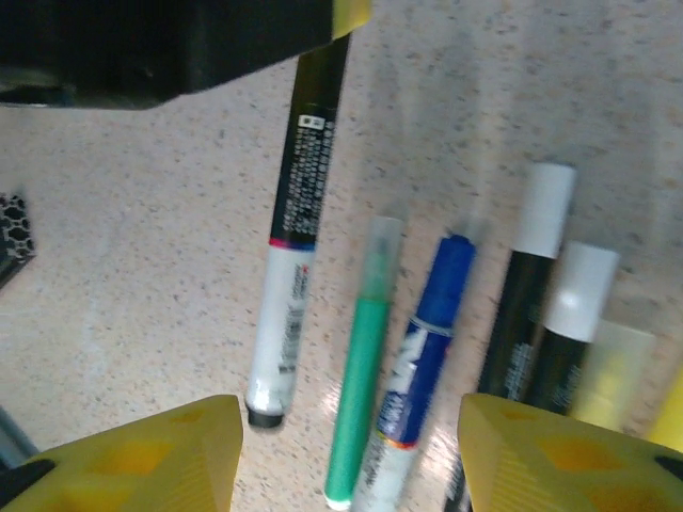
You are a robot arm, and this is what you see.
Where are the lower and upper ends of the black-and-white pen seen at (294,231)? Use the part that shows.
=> (264,428) and (327,27)
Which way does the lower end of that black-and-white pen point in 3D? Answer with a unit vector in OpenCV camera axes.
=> [-0.17, 0.98, 0.13]
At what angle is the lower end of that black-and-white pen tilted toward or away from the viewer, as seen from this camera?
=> 6° away.
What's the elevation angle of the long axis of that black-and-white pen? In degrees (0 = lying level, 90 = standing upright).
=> 1°.
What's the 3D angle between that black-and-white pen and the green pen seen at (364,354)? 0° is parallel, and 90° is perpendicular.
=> 3°.
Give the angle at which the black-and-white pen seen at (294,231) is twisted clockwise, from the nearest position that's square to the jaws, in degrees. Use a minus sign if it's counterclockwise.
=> 11
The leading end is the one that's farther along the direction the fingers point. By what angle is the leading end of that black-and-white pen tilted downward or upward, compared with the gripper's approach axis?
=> 72° up.
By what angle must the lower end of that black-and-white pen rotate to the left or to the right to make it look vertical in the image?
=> Turn it 9° right.
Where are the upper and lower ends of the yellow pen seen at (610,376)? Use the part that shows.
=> (628,327) and (591,425)
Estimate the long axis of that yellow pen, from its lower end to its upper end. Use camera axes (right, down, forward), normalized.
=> [0.23, -0.96, -0.17]
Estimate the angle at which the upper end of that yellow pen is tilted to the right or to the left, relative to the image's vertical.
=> 21° right.
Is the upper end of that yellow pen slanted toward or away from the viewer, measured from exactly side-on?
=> Toward.
